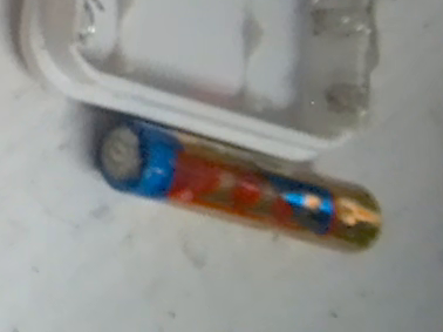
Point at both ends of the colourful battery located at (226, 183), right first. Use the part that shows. (380, 229) and (96, 145)
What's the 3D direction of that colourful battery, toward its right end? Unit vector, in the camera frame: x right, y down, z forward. x=0.67, y=0.17, z=0.72
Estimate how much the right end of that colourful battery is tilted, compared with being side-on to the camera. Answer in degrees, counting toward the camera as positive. -47
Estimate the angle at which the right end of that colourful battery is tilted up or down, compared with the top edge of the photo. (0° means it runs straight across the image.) 17° down
